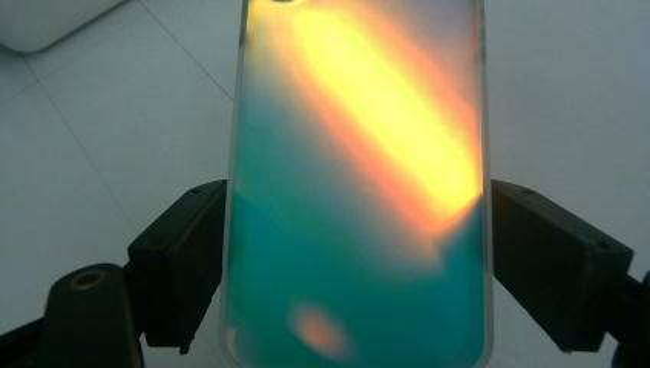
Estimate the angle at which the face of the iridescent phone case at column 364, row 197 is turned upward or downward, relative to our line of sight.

4 deg upward

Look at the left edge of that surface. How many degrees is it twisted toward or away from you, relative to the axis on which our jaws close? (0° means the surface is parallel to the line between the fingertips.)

1 deg away from me

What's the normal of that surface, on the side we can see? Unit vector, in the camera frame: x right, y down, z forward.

(-0.01, -0.11, -0.99)

